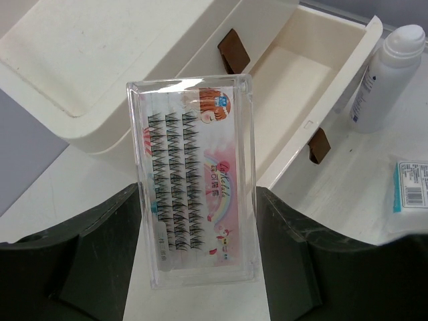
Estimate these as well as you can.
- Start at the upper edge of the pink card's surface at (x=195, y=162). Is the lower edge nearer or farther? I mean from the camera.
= farther
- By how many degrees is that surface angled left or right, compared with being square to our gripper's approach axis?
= right by 6°
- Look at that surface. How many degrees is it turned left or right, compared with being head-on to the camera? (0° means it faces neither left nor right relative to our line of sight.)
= right by 1°
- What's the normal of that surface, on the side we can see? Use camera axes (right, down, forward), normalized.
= (0.08, 0.14, -0.99)
